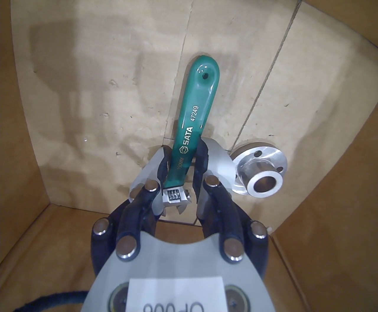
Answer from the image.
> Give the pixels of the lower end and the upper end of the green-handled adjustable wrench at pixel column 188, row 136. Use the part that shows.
column 168, row 210 and column 210, row 56
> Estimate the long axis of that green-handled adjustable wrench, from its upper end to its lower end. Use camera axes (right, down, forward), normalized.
(-0.25, 0.83, 0.50)
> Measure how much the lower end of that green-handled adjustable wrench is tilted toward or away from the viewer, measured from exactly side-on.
31 degrees away from the viewer
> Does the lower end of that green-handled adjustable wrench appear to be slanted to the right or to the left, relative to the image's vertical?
to the left
